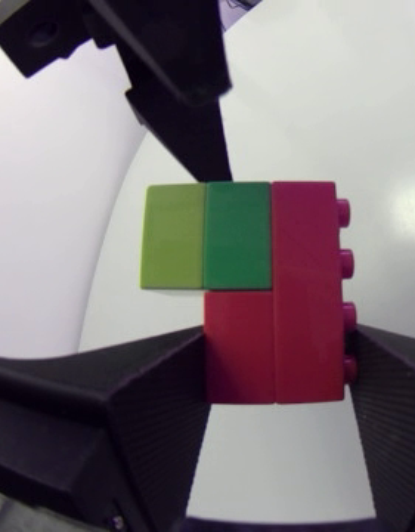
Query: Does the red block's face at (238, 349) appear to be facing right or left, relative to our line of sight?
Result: left
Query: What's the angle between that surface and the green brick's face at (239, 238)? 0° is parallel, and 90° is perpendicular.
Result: 6°
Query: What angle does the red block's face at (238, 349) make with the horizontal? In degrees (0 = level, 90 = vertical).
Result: 40°
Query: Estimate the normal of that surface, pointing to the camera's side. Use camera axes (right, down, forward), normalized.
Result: x=-0.26, y=-0.12, z=-0.96
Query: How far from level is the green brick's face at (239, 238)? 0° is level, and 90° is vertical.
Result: 45°
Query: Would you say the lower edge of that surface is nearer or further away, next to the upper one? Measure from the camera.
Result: nearer
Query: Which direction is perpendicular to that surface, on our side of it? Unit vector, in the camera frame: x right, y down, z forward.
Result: x=-0.16, y=-0.14, z=-0.98
